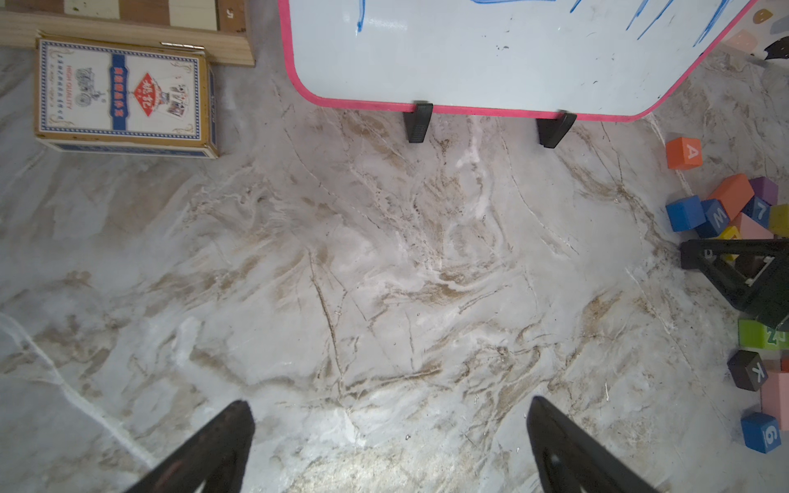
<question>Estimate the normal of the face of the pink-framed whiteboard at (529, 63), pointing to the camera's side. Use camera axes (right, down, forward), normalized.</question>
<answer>x=0.22, y=0.81, z=-0.55</answer>
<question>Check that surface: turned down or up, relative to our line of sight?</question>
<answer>Down.</answer>
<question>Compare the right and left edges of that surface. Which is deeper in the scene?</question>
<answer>The right edge.</answer>
